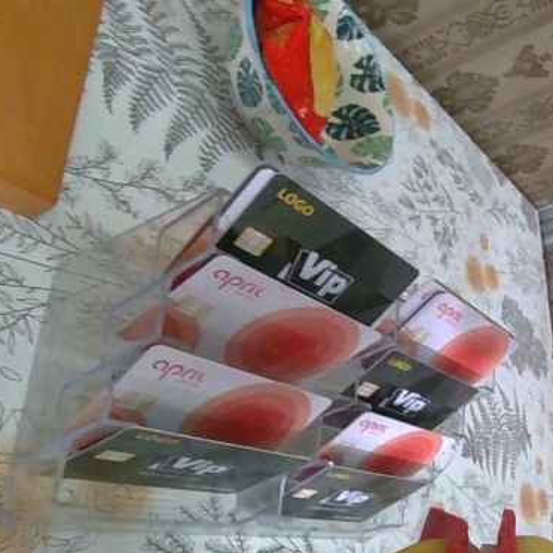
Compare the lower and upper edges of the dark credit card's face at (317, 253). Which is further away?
the lower edge
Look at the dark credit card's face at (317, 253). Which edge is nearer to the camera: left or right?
the left edge
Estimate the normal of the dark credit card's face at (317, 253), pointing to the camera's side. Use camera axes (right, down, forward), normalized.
(0.33, 0.57, -0.75)
